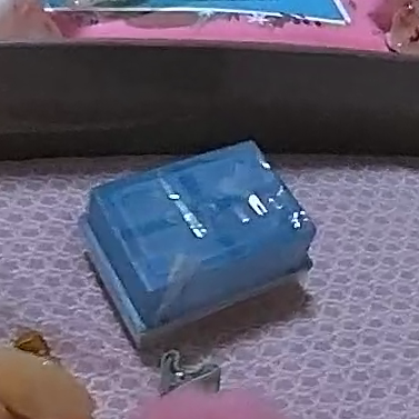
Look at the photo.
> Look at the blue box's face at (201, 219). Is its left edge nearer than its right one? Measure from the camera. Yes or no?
Yes
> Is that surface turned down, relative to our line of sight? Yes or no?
No
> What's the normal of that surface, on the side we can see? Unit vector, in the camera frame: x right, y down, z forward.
x=0.18, y=-0.57, z=-0.80
